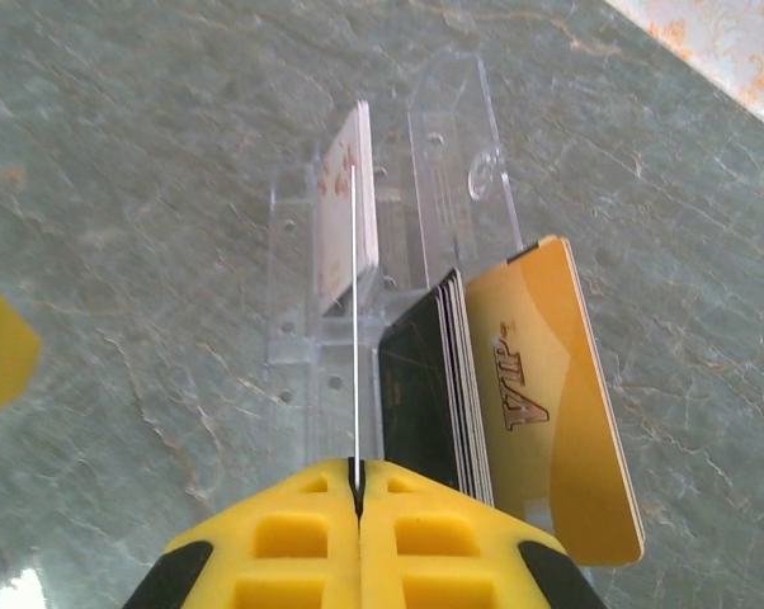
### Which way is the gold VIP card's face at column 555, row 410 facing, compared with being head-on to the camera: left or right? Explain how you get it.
Normal (right, down, forward): [-0.78, -0.21, -0.59]
Result: left

